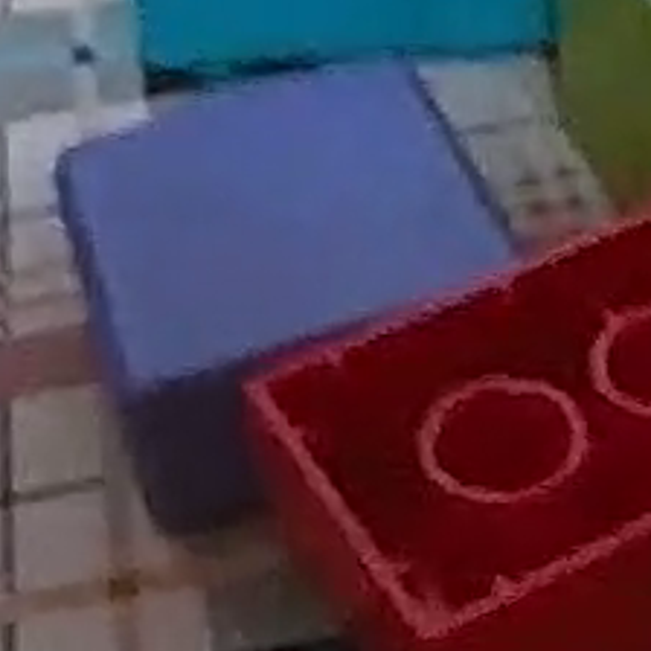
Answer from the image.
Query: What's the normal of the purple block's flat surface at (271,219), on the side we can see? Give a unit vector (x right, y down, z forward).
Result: x=-0.14, y=-0.72, z=-0.68
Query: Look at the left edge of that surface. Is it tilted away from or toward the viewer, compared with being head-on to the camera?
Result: Away from the viewer
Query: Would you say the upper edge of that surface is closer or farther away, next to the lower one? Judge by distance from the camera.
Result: Farther away
